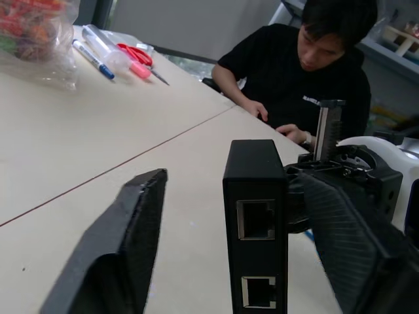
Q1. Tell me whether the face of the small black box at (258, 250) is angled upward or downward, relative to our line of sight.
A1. Down.

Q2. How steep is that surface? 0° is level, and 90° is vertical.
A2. 76°.

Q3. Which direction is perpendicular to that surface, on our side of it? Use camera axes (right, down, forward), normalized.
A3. (-0.08, 0.21, -0.97)

